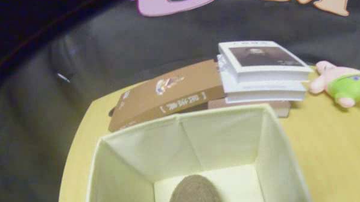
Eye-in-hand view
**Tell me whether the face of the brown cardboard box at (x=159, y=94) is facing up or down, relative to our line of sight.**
Up

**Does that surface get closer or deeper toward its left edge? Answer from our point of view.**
Deeper

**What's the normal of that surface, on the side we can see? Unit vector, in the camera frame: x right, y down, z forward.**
x=-0.40, y=-0.75, z=-0.53

